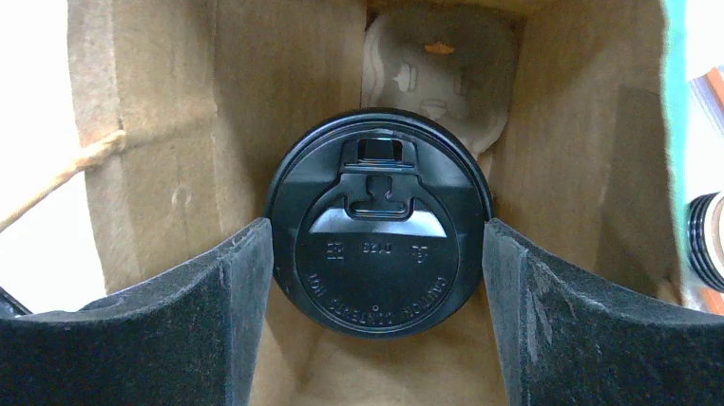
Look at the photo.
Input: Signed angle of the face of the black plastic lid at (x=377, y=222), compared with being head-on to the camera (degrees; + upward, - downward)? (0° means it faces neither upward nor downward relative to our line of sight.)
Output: -16
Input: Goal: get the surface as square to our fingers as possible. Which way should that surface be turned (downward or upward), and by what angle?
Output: Turn it 41 deg downward
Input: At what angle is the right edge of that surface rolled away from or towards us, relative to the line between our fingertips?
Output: 0 deg
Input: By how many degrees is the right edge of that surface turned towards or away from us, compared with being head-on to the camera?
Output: 1 deg towards us
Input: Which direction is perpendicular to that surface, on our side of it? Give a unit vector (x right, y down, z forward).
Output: x=-0.05, y=0.23, z=-0.97
